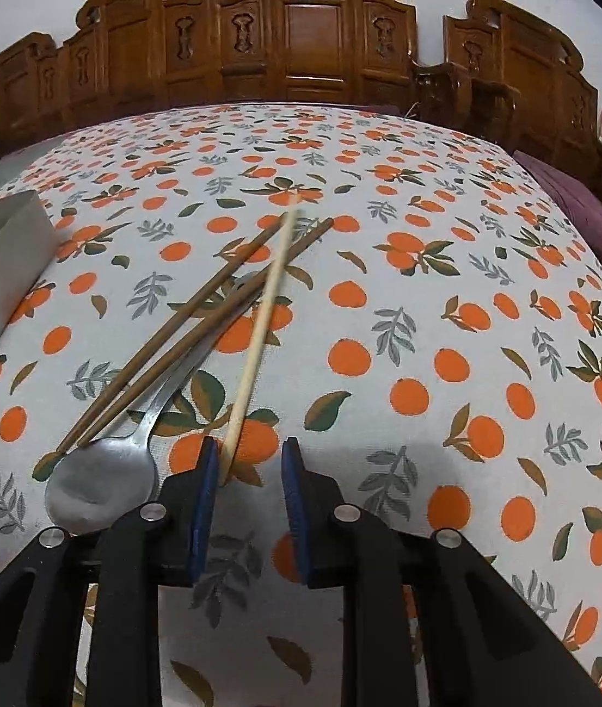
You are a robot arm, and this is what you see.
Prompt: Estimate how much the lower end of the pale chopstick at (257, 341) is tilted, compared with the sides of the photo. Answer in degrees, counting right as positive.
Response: -15

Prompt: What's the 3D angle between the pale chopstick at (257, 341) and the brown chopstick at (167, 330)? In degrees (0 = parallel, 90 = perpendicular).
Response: 21 deg.

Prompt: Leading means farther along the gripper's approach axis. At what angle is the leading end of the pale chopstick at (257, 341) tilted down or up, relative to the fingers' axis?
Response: Up by 43 deg.

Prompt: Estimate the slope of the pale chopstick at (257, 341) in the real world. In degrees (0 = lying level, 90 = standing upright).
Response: 1 deg.

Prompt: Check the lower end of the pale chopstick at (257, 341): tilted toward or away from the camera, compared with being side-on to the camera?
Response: Toward.

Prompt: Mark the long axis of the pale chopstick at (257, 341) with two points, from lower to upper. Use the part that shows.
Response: (219, 484) and (295, 198)

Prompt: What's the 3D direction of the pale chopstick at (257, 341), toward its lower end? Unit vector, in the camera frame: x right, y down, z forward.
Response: [-0.14, 0.81, -0.57]

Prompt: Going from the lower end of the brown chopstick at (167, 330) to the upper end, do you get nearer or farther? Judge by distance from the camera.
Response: Farther.

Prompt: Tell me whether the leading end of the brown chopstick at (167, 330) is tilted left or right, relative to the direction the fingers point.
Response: Right.

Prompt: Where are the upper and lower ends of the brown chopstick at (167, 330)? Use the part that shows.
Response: (286, 216) and (59, 453)

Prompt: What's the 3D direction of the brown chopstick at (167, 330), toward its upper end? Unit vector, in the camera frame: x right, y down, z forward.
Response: [0.48, -0.70, 0.53]

